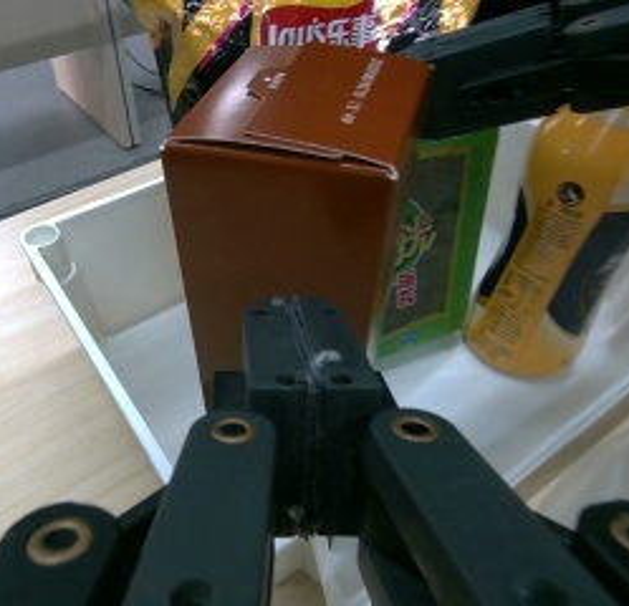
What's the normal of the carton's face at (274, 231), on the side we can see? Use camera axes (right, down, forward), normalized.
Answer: (-0.23, 0.70, -0.68)
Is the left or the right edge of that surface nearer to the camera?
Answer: the right edge
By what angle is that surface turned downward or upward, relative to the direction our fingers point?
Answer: downward by 30°
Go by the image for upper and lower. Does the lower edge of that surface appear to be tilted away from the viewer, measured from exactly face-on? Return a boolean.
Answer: true
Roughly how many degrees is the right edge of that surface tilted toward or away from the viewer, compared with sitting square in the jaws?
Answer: toward the viewer by 18°
